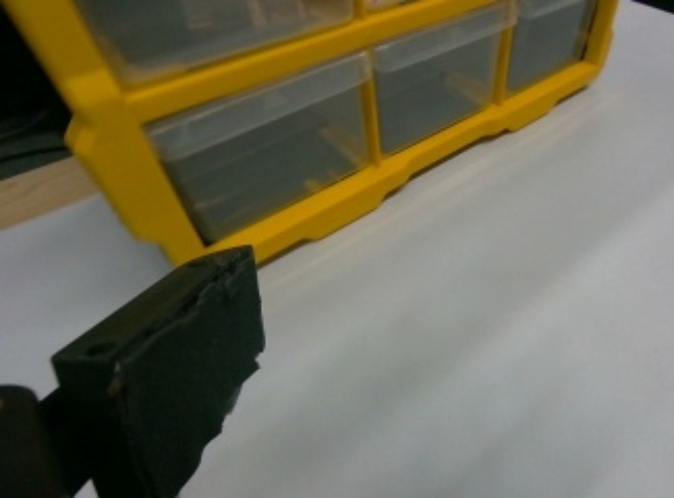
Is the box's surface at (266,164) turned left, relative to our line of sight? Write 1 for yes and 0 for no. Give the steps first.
Normal (right, down, forward): x=0.54, y=0.60, z=-0.59
Result: 0
